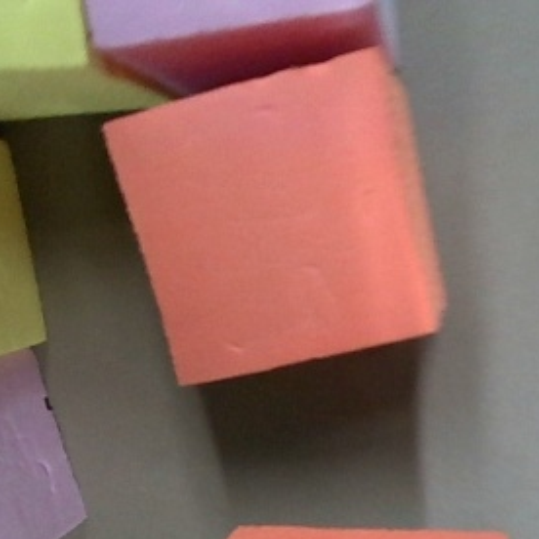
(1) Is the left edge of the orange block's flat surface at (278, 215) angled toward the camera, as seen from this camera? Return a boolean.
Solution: false
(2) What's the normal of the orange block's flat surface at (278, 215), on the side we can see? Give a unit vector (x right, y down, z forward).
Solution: x=-0.26, y=0.07, z=-0.96
